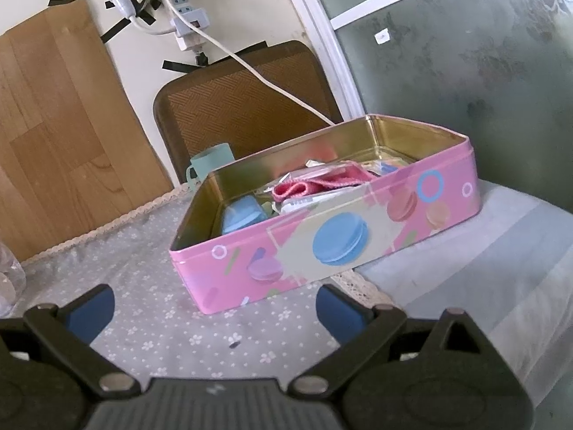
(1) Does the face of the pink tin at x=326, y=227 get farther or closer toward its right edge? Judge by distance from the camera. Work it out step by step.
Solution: Normal (right, down, forward): (0.11, 0.35, -0.93)
Result: farther
